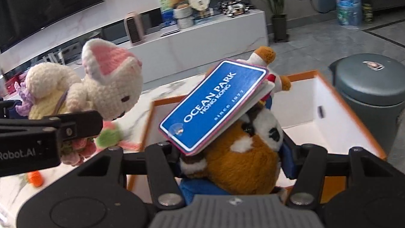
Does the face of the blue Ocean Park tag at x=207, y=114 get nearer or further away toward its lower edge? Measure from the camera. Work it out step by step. Normal (right, down, forward): x=-0.46, y=-0.53, z=-0.71
Result: Nearer.
